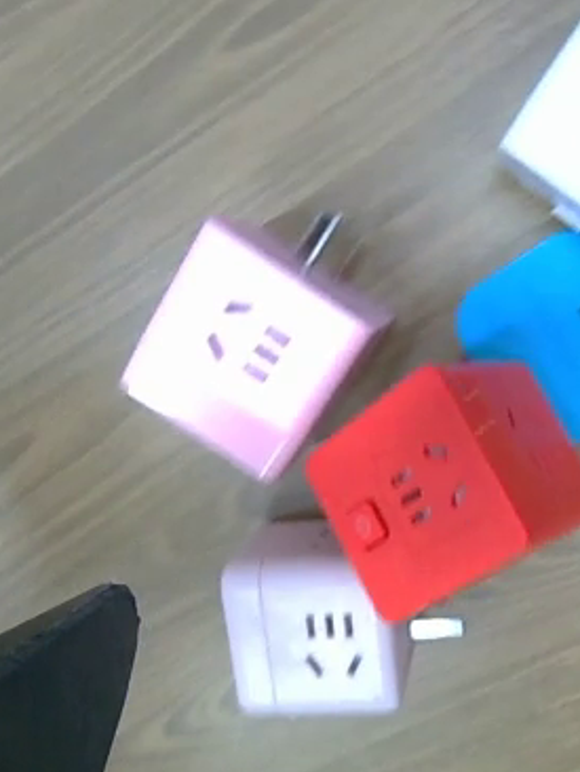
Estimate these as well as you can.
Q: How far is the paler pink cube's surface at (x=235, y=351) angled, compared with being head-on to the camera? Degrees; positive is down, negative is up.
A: 5
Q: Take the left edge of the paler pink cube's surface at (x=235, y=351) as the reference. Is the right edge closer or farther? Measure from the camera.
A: Closer.
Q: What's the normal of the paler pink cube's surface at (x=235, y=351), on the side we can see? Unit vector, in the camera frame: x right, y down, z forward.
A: x=-0.23, y=0.12, z=-0.97
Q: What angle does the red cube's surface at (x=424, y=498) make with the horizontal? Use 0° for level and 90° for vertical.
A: 27 deg.
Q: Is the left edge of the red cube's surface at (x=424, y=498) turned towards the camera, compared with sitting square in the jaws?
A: No.
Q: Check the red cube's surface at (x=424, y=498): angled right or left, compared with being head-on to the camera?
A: Left.
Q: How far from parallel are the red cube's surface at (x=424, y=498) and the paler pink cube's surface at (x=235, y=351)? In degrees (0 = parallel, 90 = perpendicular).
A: 27 deg.
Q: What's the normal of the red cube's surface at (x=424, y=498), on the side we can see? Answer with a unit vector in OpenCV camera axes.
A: x=-0.65, y=0.05, z=-0.76
